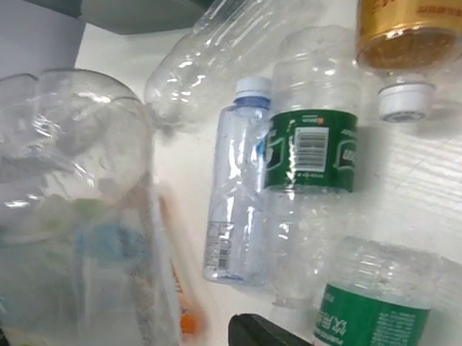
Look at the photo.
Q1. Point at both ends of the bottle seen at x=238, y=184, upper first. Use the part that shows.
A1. x=246, y=77 and x=230, y=284

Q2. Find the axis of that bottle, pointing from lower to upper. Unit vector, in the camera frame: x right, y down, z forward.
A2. x=0.06, y=-0.97, z=0.25

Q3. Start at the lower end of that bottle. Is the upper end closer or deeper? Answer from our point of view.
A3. deeper

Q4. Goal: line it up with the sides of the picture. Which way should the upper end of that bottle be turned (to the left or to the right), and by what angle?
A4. turn it 5 degrees to the left

